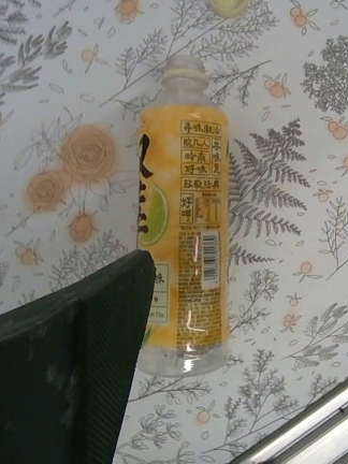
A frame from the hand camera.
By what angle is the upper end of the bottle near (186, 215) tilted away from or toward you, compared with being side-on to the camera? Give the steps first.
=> Ends: upper (181, 56); lower (191, 375)
Axis, lower to upper (right, down, forward): (-0.04, -1.00, 0.03)
Result: 4 degrees away
